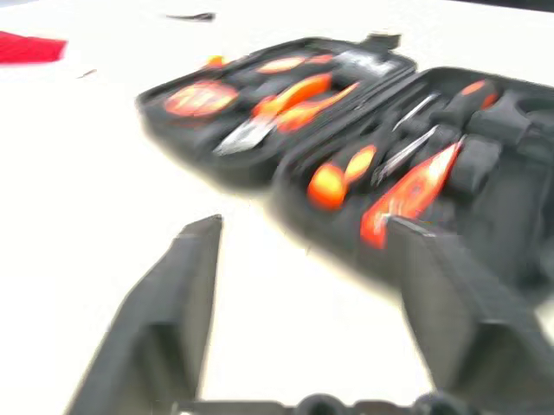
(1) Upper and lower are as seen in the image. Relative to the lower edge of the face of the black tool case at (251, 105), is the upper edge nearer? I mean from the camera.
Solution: no
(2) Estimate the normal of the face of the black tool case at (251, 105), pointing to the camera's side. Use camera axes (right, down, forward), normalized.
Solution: [0.02, -0.75, -0.66]
